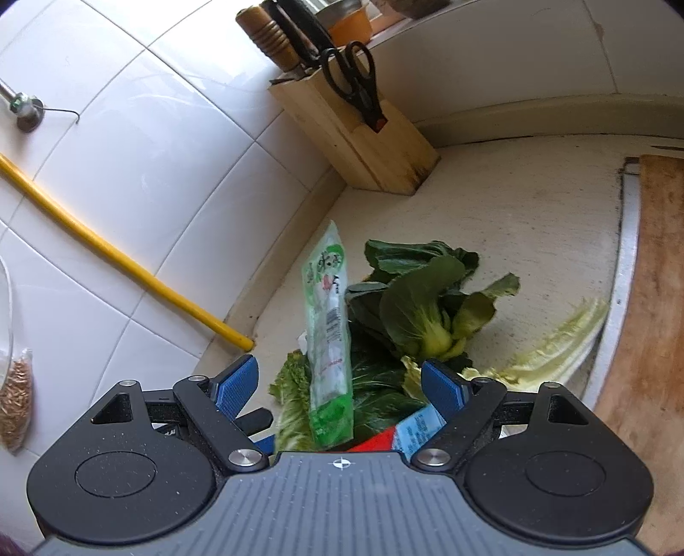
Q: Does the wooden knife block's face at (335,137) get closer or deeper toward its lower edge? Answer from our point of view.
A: Deeper
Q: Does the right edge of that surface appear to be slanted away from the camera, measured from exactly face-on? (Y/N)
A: N
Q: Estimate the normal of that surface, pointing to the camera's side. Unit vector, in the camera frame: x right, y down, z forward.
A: x=-0.60, y=0.80, z=-0.07
